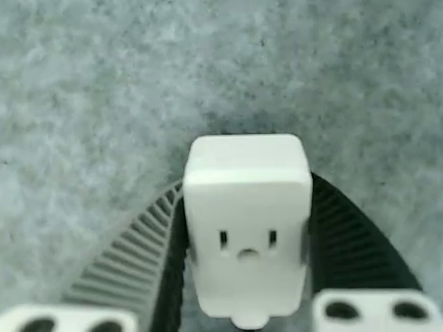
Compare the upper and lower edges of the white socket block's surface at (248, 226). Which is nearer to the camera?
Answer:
upper
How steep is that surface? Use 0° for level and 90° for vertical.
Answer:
21°
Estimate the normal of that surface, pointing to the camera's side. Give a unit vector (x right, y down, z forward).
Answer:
x=-0.03, y=0.57, z=-0.82
